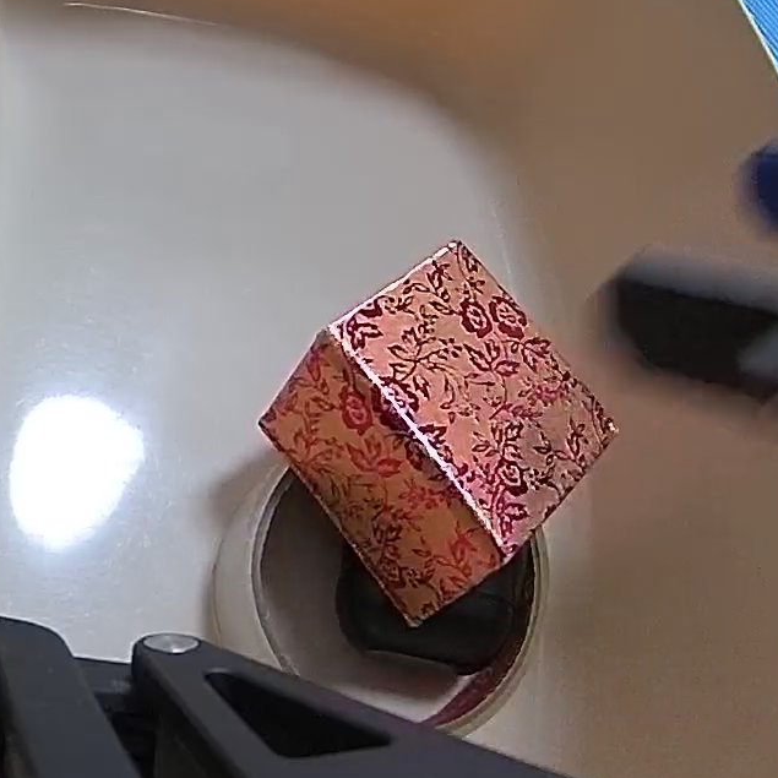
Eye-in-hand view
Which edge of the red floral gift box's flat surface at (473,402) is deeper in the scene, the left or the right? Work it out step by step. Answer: Normal (right, down, forward): x=0.46, y=-0.45, z=-0.77
Result: the right edge
